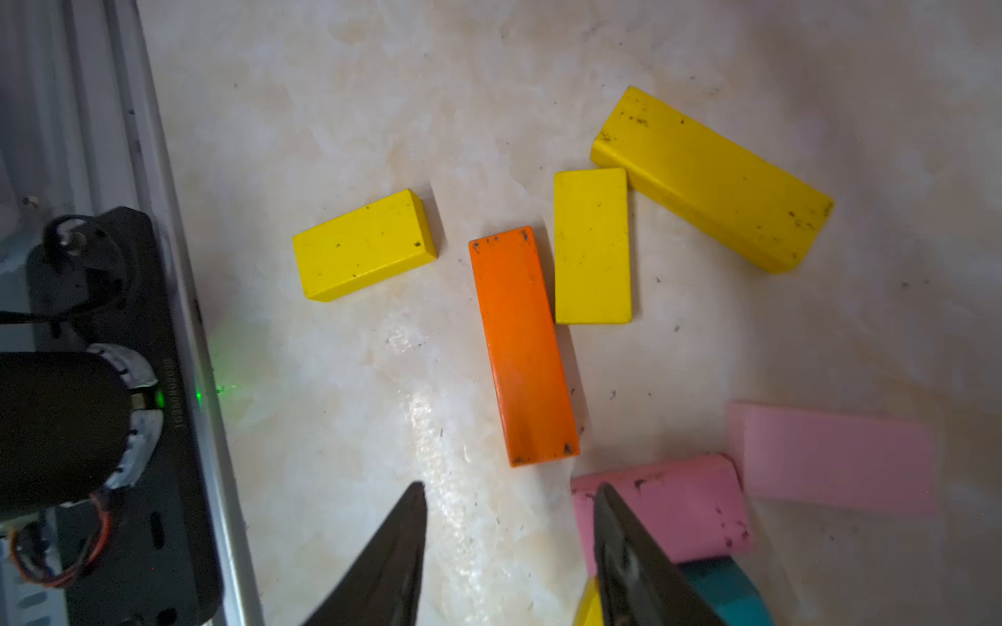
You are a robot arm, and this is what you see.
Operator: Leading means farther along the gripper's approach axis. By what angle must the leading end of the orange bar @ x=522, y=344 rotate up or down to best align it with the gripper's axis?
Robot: turn it 55 degrees down
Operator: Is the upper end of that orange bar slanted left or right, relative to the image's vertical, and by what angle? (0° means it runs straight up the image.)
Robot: 10 degrees left
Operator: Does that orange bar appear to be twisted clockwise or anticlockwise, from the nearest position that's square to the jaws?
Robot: anticlockwise
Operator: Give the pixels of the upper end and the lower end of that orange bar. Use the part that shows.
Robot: x=502, y=232 and x=544, y=462
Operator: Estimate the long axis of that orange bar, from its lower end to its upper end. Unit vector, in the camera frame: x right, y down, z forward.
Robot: x=-0.18, y=-0.97, z=0.14
